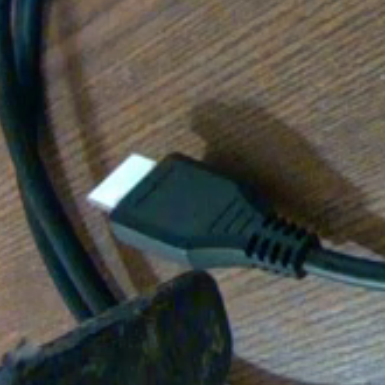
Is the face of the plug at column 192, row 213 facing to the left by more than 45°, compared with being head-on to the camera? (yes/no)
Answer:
No.
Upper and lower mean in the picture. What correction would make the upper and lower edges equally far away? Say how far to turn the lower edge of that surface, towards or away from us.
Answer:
Turn it away from us by 30°.
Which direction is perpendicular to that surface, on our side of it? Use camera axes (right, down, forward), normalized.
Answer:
[-0.43, -0.48, -0.77]
